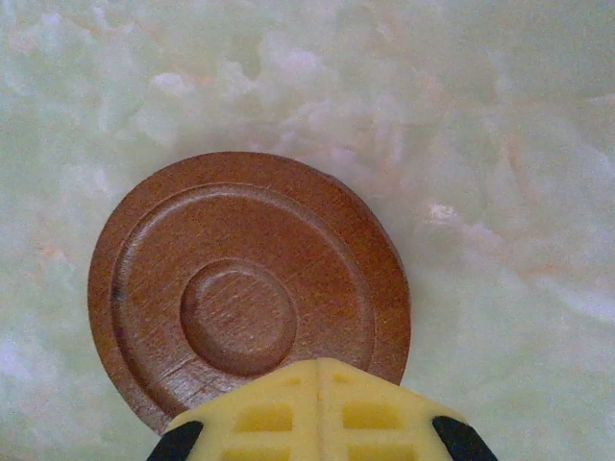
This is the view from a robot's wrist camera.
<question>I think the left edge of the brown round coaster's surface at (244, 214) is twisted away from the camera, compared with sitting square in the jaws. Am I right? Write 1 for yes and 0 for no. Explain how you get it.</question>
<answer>Normal (right, down, forward): (-0.18, 0.18, -0.97)
Line between the fingertips: (1.00, -0.03, -0.02)
Result: 1</answer>
